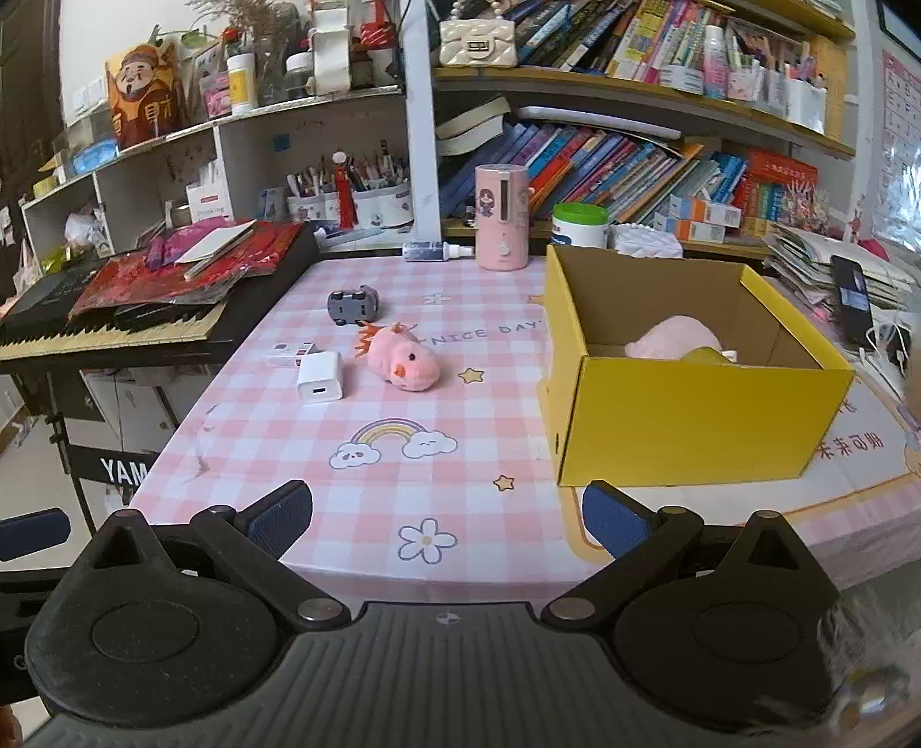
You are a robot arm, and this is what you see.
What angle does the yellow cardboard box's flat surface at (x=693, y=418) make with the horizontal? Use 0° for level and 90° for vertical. 90 degrees.
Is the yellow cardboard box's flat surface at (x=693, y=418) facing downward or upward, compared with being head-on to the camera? Down.
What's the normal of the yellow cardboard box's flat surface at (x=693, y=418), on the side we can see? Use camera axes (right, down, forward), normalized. x=-0.08, y=0.58, z=-0.81
